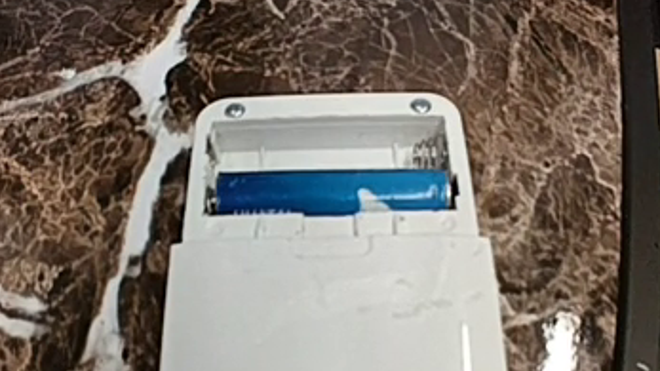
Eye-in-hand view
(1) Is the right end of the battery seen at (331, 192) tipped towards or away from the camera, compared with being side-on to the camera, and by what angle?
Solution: 1° towards
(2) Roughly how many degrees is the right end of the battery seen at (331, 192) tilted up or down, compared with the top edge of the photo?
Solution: 2° up
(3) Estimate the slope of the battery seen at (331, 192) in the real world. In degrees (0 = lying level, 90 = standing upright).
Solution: 1°
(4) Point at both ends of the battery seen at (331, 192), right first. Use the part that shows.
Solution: (449, 189) and (213, 196)
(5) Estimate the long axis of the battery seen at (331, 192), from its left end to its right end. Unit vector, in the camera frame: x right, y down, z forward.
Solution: x=1.00, y=-0.03, z=-0.02
